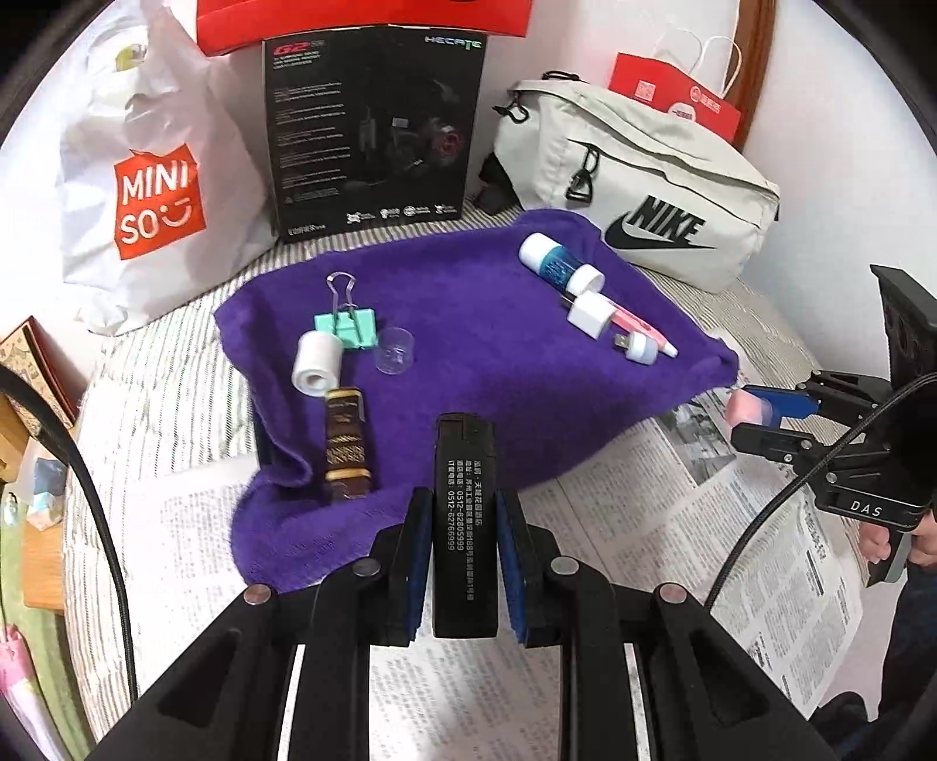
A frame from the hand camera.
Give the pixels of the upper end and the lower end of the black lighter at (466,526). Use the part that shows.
(467,412) and (464,638)
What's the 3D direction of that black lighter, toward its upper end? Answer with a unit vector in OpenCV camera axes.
(0.01, -0.85, 0.53)
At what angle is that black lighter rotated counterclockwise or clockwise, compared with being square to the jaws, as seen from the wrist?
1° clockwise
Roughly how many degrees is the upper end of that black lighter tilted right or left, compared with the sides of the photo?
1° right
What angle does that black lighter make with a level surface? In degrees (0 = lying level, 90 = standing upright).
8°
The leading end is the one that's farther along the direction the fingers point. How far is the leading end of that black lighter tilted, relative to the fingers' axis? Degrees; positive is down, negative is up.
-47
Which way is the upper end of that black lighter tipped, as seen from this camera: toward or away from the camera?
Away from the camera
